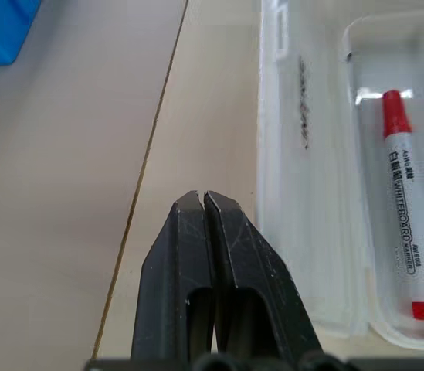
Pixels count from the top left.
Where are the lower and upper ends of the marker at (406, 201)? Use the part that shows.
(419, 319) and (393, 90)
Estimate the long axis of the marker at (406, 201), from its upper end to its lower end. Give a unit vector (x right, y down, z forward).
[-0.10, 0.94, -0.34]
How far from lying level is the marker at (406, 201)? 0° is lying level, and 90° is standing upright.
2 deg.
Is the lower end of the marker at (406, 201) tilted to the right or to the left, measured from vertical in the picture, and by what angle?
7 deg to the right.
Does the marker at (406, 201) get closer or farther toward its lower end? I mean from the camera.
Closer.
